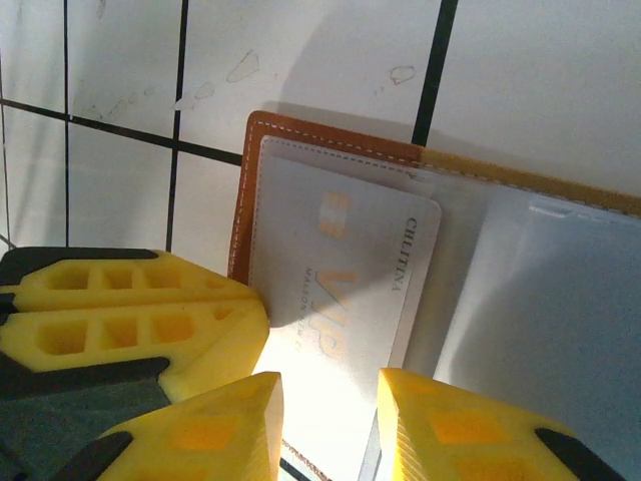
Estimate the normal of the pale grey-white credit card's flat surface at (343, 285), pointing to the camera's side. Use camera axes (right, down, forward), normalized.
x=-0.59, y=0.11, z=-0.80

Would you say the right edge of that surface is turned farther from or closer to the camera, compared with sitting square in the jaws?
closer

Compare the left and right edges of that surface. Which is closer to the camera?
right

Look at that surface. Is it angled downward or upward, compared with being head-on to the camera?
down

